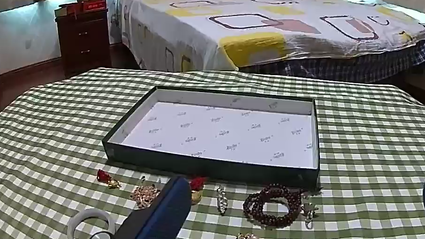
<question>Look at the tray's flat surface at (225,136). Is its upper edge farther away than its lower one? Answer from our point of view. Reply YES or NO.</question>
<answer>YES</answer>
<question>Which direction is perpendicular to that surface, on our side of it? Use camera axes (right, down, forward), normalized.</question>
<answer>x=-0.06, y=-0.86, z=-0.51</answer>
